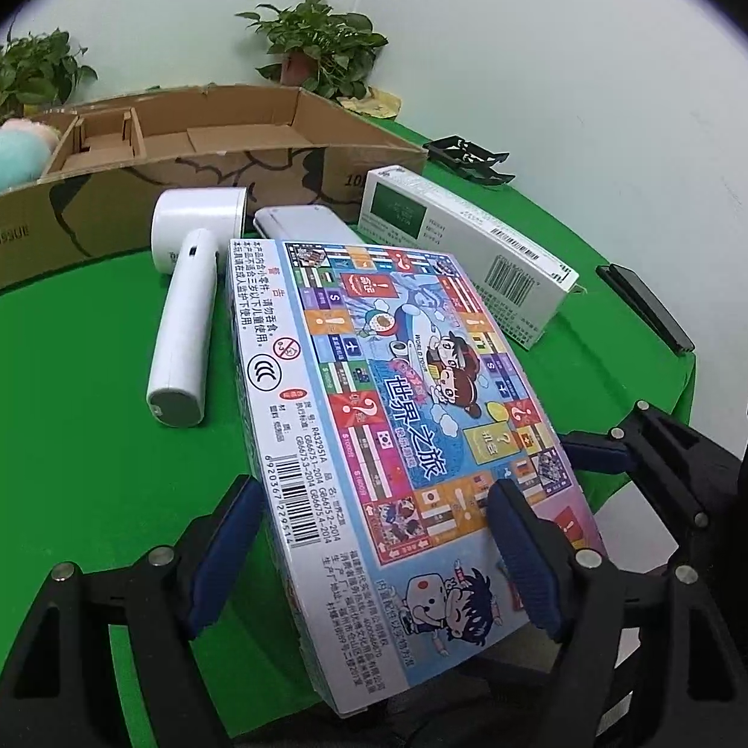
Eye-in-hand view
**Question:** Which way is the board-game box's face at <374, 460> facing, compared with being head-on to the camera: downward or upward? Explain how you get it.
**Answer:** Normal (right, down, forward): (0.32, -0.56, -0.77)
Result: Upward

